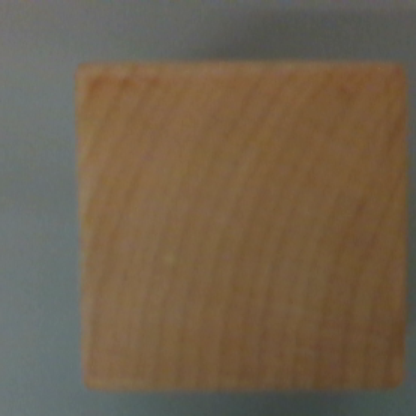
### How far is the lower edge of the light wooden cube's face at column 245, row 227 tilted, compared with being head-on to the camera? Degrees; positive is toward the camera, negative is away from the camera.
4

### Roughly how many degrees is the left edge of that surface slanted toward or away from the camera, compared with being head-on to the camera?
0 deg

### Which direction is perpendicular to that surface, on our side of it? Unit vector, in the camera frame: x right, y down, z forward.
x=-0.03, y=-0.10, z=-0.99

